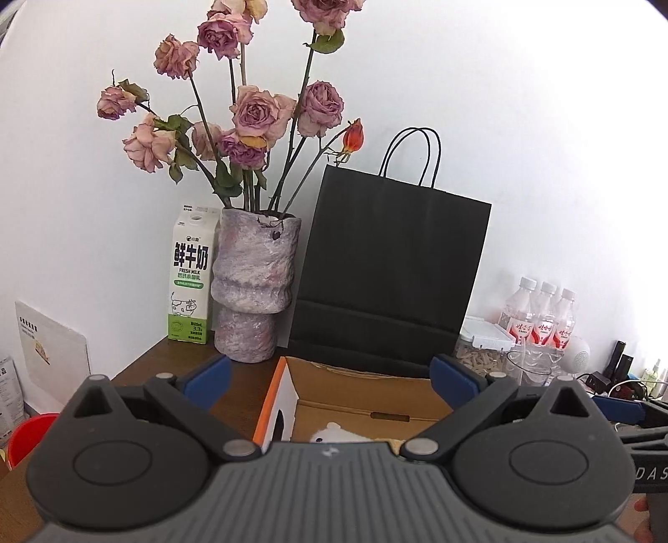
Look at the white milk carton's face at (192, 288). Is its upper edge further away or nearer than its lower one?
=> nearer
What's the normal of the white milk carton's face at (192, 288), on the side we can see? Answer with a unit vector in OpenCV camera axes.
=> (0.20, 0.22, -0.95)
